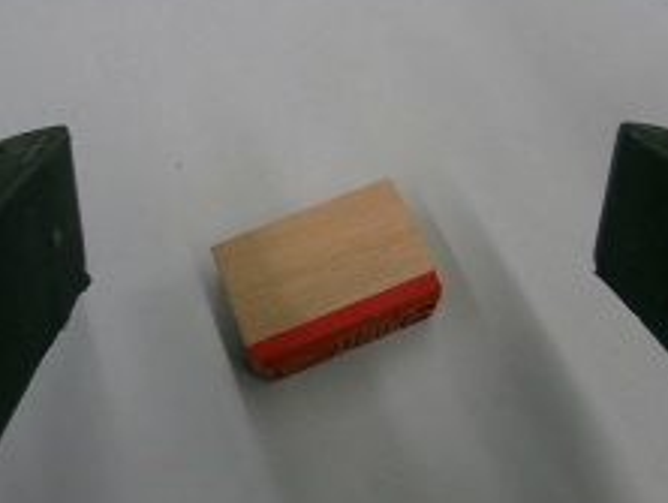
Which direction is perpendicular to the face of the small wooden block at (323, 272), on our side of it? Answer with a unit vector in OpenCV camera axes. x=-0.02, y=-0.37, z=-0.93
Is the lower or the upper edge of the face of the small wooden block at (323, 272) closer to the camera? the lower edge
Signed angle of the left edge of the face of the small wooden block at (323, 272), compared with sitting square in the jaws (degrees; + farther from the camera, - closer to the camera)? 5
